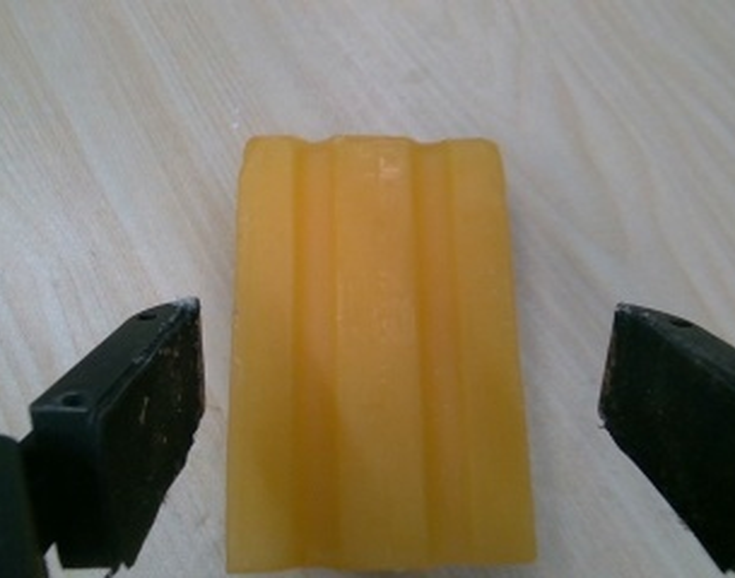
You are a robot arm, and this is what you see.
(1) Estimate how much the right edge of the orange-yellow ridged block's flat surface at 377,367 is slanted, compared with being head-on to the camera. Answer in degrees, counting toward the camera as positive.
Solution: -6
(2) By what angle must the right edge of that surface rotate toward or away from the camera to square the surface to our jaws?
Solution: turn it 3° toward the camera
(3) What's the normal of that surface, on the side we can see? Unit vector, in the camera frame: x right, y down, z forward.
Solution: (0.08, -0.21, -0.97)
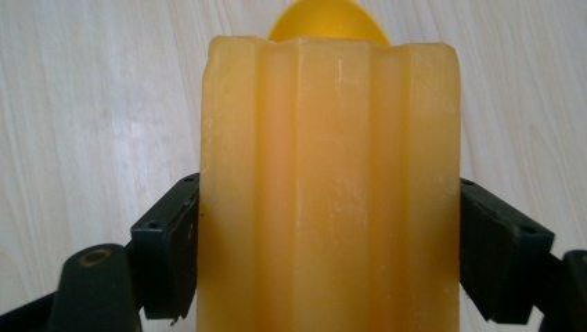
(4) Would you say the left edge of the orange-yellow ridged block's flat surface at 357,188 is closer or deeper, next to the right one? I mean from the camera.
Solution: closer
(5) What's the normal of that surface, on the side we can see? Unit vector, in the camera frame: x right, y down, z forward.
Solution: (0.08, -0.03, -1.00)
